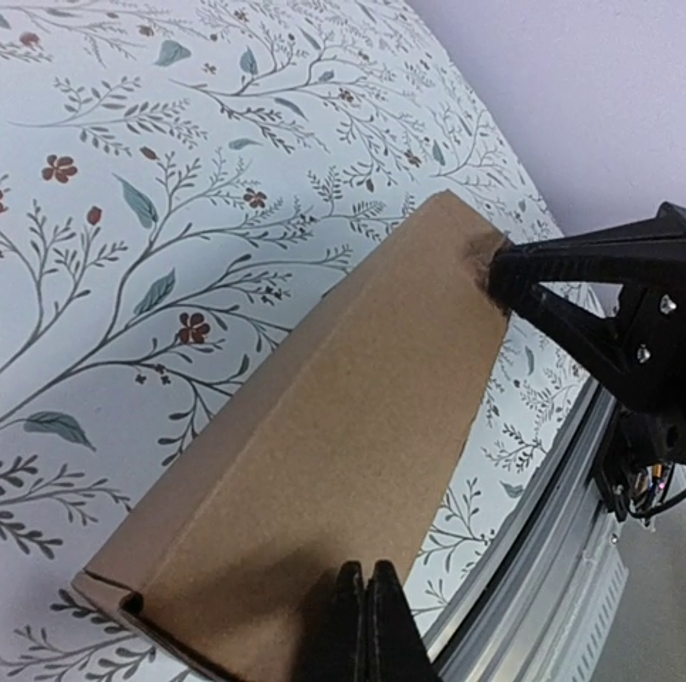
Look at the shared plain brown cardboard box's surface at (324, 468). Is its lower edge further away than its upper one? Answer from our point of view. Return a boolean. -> False
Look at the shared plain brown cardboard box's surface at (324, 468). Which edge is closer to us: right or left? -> The left edge.
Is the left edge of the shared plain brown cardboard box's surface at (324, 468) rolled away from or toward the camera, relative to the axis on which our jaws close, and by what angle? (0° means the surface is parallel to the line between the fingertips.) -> Toward the camera by 34 deg.
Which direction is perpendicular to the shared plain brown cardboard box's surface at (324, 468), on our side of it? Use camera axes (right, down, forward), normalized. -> (0.53, -0.39, -0.75)
